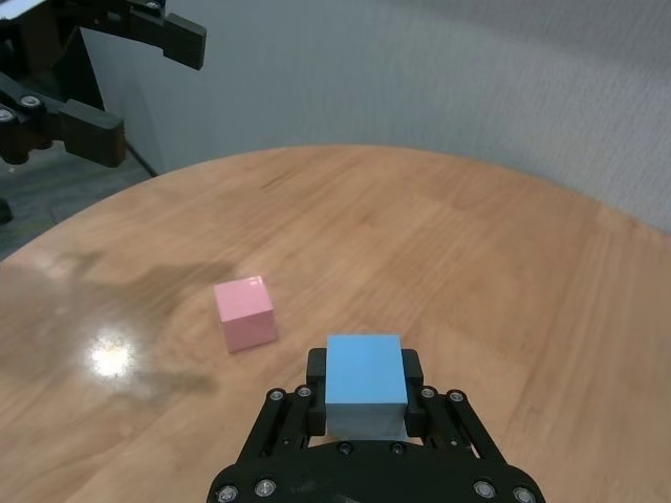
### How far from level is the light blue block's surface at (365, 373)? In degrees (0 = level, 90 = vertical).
4 degrees.

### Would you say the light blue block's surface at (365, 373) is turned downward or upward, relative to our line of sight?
Up.

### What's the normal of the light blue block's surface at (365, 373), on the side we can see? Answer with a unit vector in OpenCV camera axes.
(-0.02, -0.75, -0.66)

